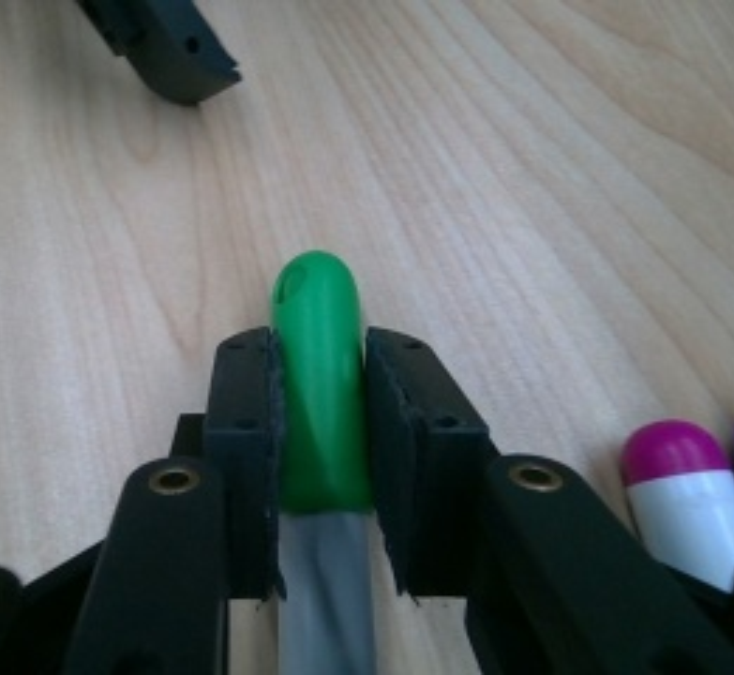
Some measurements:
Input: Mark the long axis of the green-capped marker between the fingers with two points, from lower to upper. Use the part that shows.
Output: [329, 512] and [312, 251]
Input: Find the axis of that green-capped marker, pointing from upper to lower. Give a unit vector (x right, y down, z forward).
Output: [0.09, 0.91, -0.39]
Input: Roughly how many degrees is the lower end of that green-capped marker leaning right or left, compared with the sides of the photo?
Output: 4° right
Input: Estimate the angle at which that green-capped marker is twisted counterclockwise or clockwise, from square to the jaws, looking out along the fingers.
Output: 2° counterclockwise
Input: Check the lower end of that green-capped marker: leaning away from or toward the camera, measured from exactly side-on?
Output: Toward the camera
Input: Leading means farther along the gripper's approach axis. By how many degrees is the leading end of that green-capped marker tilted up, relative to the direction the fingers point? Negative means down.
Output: 48
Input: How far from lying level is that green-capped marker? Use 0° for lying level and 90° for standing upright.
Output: 0°
